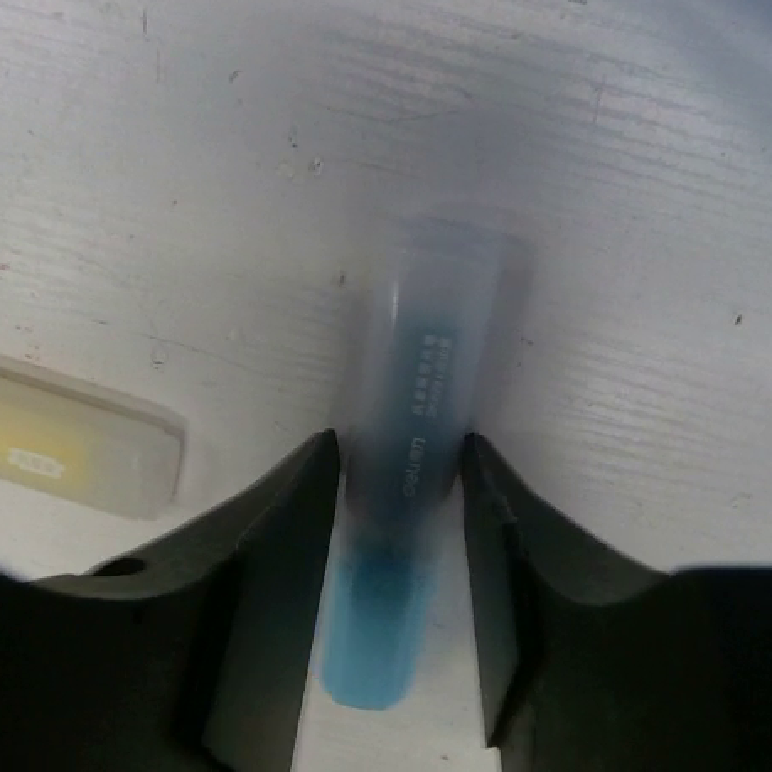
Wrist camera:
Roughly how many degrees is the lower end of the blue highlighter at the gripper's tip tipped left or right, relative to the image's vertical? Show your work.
Ends: lower (357, 707); upper (453, 223)
Result: left by 11 degrees
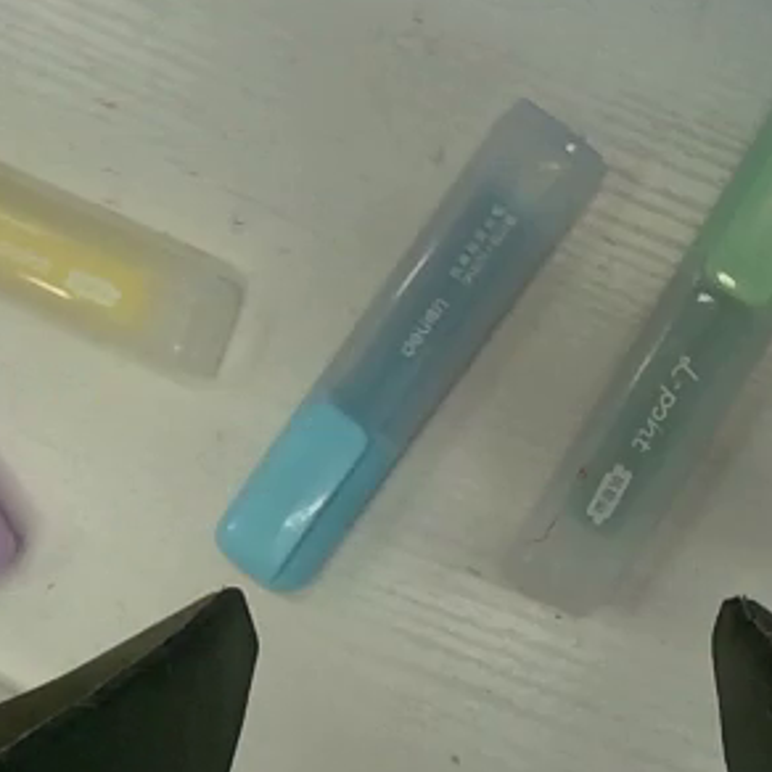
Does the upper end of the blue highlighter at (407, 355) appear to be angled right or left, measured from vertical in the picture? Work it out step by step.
Ends: upper (571, 130); lower (247, 575)
Result: right
